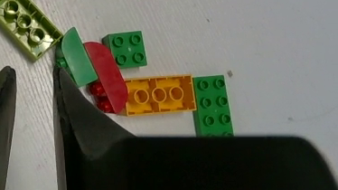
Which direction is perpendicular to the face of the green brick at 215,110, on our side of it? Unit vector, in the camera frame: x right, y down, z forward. [0.41, -0.04, -0.91]
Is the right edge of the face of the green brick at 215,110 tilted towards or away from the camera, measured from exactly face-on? away from the camera
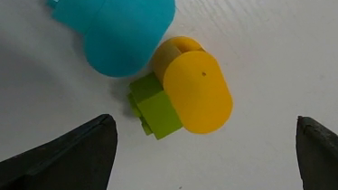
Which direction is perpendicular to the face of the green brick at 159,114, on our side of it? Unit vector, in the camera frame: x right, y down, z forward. [0.23, 0.42, -0.88]
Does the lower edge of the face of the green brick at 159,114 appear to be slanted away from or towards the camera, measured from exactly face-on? away from the camera
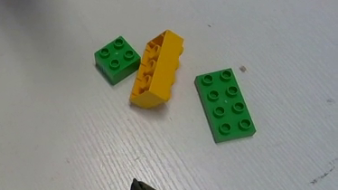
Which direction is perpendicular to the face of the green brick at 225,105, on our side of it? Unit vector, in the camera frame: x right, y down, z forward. [0.03, -0.44, -0.90]
